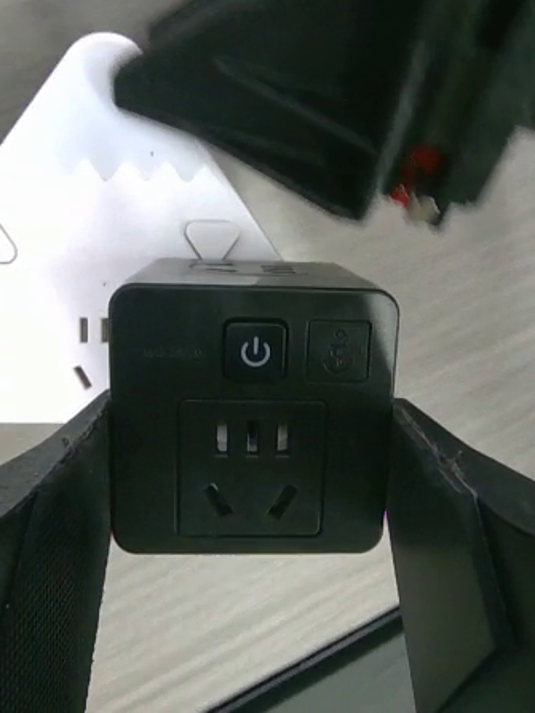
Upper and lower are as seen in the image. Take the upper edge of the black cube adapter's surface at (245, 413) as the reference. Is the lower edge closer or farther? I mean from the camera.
Farther.

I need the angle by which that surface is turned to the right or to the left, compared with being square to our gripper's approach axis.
3° right.

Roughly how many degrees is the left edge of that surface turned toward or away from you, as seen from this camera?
1° toward.

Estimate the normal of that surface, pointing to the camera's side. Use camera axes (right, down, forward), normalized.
(0.05, 0.24, -0.97)

